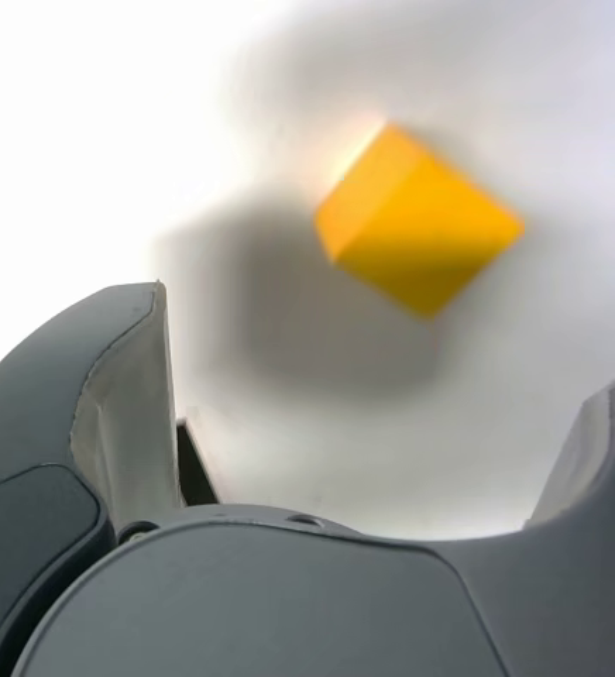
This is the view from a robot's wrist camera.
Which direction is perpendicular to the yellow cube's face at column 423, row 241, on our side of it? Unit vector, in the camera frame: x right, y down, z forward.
x=0.17, y=0.48, z=-0.86
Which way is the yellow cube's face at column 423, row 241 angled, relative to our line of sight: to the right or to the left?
Right
